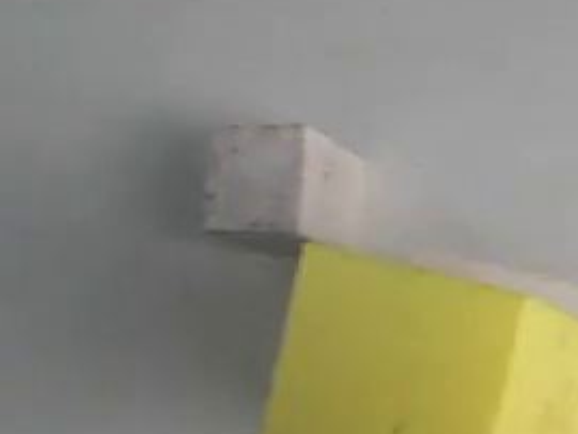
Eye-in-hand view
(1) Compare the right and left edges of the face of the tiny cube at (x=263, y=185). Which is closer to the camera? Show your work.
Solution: Normal (right, down, forward): x=-0.56, y=-0.19, z=-0.80
Result: right
